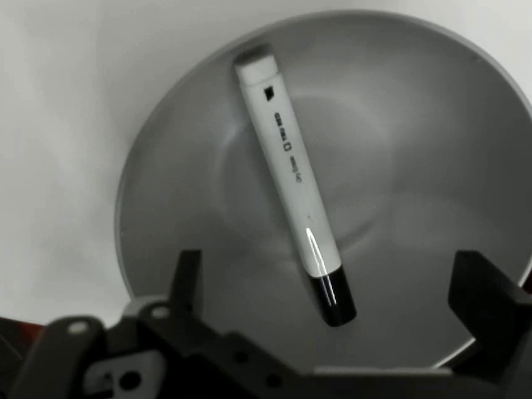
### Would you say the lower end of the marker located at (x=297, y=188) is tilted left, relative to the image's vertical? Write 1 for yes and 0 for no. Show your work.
Ends: lower (x=343, y=324); upper (x=250, y=52)
Result: 0

